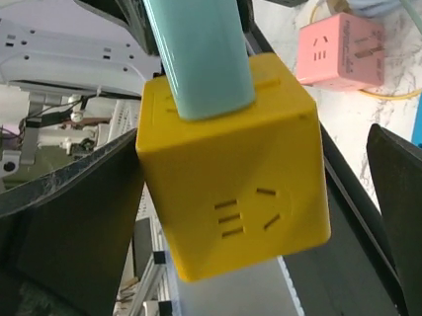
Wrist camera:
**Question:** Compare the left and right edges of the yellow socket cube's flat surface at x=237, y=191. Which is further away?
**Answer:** right

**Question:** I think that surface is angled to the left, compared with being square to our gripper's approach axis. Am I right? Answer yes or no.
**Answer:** no

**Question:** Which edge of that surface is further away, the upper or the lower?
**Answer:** lower

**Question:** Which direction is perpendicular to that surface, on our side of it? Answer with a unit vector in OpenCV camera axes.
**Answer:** [0.08, 0.51, -0.85]

